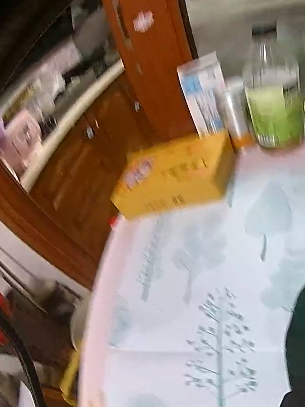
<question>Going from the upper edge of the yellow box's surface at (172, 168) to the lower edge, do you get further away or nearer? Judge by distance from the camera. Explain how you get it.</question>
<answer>Normal (right, down, forward): x=-0.52, y=-0.62, z=-0.59
Result: nearer</answer>
